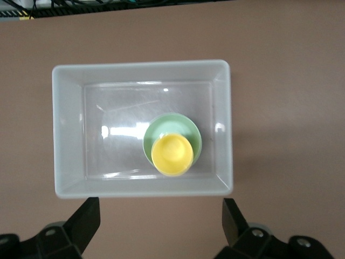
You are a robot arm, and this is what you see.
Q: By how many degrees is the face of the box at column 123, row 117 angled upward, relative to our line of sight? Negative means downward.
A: 3
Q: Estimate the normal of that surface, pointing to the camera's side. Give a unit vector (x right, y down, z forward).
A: x=-0.01, y=-0.01, z=-1.00
